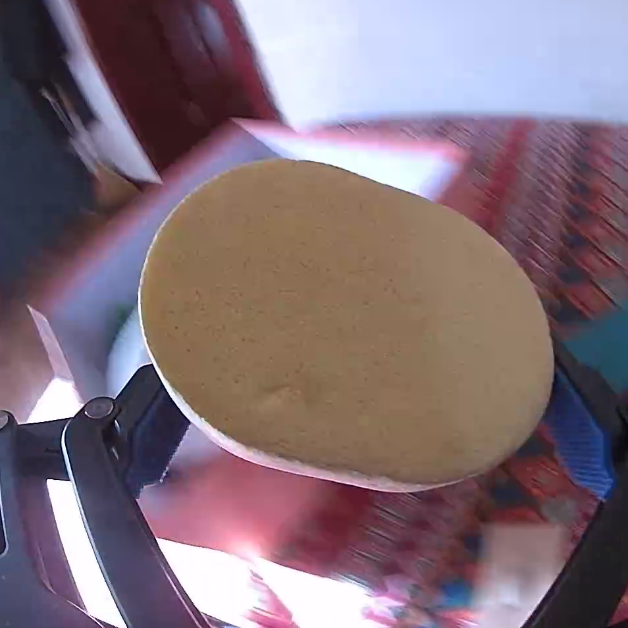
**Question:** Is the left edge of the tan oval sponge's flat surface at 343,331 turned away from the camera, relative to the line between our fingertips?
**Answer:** no

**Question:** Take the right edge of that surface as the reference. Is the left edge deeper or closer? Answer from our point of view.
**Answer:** closer

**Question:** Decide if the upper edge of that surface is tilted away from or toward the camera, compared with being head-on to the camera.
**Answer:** away

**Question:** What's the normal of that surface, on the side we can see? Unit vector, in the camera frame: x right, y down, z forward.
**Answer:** (0.13, -0.34, -0.93)

